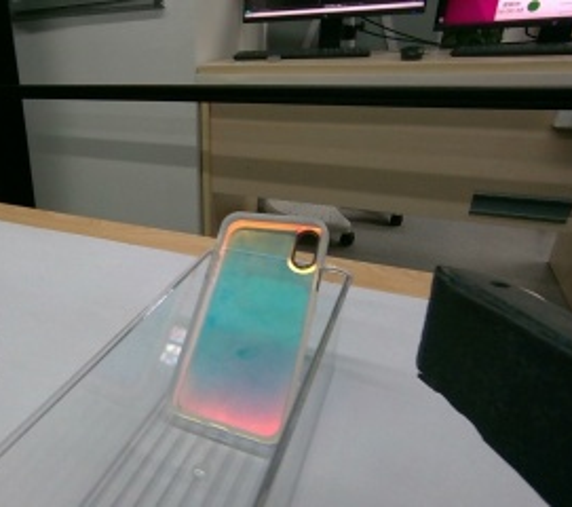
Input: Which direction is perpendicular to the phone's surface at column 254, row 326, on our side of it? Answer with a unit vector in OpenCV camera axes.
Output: [-0.11, -0.43, -0.89]
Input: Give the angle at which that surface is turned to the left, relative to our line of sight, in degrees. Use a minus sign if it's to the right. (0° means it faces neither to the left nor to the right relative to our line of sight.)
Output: 10
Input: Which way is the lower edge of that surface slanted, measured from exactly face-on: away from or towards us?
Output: Towards
